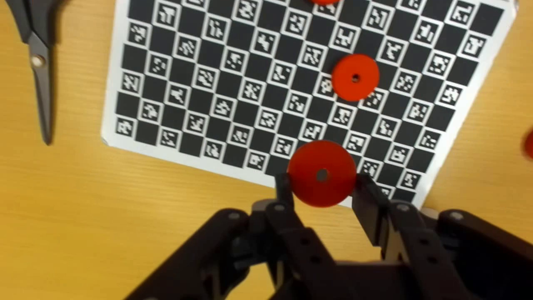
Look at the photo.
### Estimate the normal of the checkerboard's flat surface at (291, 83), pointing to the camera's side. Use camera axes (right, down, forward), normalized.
(-0.03, 0.31, -0.95)

